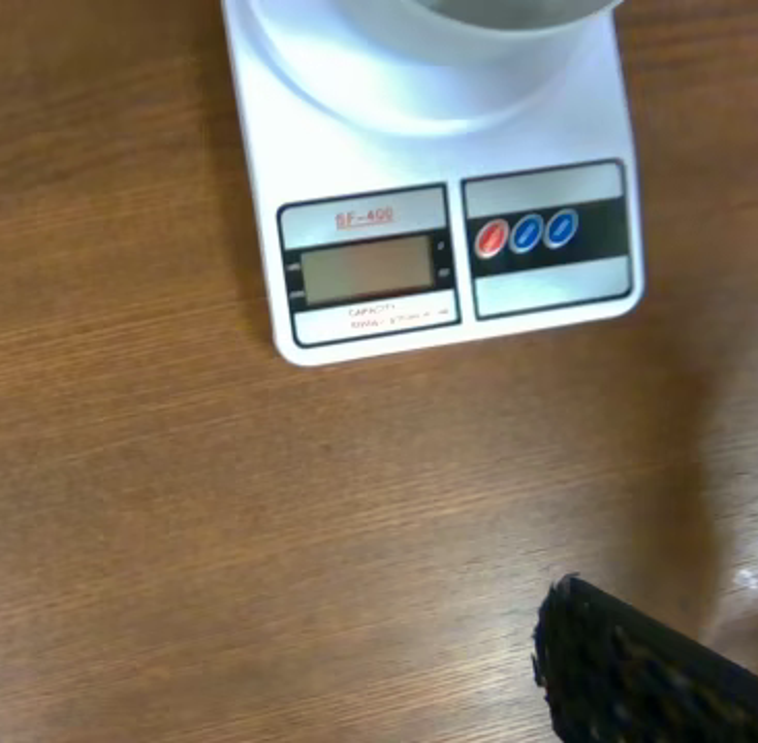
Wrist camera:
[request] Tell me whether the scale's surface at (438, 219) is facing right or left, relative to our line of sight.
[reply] right
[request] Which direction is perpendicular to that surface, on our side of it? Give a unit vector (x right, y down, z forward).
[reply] x=0.30, y=0.08, z=-0.95
